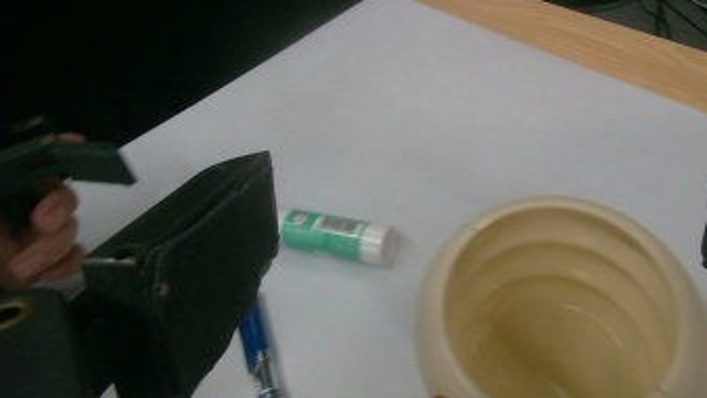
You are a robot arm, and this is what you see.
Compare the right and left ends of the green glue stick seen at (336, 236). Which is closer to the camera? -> the right end
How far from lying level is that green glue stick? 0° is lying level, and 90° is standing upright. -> 2 degrees
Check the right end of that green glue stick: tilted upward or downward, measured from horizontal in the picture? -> downward
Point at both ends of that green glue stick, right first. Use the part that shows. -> (394, 248) and (275, 223)
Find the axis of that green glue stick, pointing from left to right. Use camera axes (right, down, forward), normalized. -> x=0.88, y=0.17, z=-0.45
